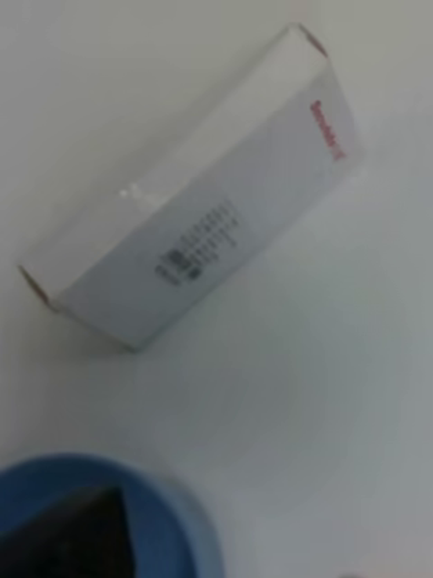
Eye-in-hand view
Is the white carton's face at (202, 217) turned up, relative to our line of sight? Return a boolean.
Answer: false
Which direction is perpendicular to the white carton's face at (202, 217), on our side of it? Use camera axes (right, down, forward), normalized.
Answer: (0.58, 0.66, -0.47)
